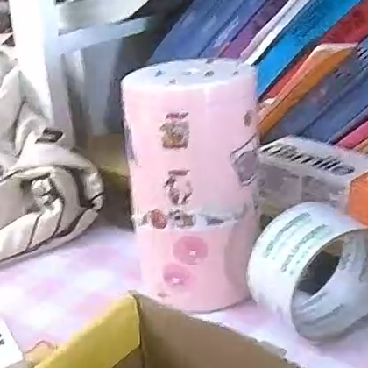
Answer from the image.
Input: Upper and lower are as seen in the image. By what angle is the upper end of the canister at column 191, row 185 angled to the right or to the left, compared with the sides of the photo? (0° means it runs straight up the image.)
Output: To the left by 3°
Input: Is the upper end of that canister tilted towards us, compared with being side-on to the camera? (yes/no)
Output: Yes
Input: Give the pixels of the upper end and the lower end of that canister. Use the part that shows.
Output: column 185, row 59 and column 200, row 313
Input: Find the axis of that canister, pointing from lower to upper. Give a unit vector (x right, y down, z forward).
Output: [-0.08, -0.93, -0.36]
